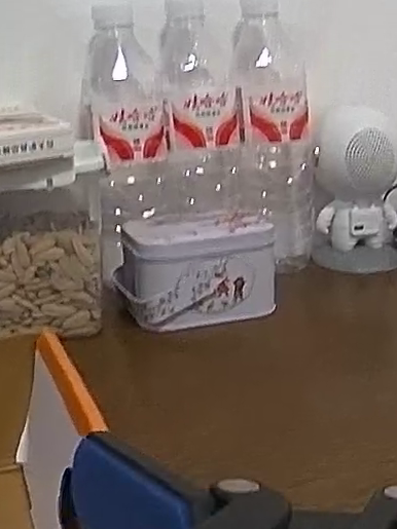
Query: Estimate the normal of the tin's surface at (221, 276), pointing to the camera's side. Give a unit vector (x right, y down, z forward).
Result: x=0.38, y=0.15, z=-0.91
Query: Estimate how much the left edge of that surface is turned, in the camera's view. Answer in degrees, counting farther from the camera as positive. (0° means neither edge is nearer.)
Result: -25
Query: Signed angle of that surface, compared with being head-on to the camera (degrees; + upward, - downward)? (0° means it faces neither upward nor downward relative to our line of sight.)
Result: -10
